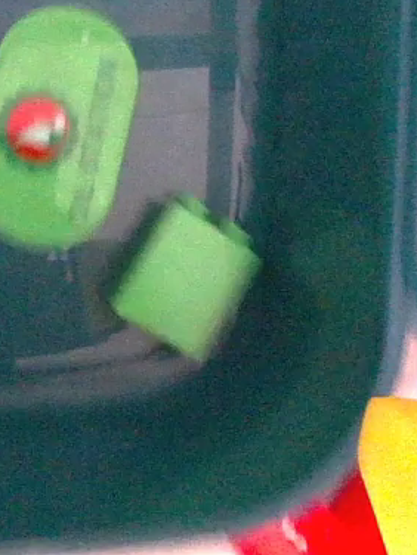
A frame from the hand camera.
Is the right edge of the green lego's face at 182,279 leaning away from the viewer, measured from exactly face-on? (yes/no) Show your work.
Normal (right, down, forward): x=0.32, y=0.13, z=-0.94
Result: Yes.
